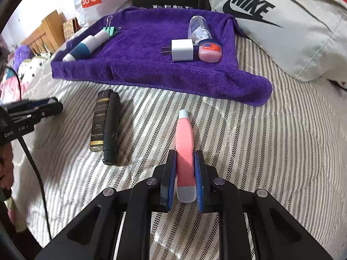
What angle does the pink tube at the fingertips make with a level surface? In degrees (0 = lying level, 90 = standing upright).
2 deg

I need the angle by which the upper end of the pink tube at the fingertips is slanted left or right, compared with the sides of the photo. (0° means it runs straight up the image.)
2 deg left

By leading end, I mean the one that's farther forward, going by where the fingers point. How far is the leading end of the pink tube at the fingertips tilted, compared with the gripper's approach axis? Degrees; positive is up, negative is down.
43

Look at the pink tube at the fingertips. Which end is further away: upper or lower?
upper

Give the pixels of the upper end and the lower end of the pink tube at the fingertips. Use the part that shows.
(183, 109) and (186, 203)

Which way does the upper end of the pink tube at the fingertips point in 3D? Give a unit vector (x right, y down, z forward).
[0.01, -0.89, 0.46]

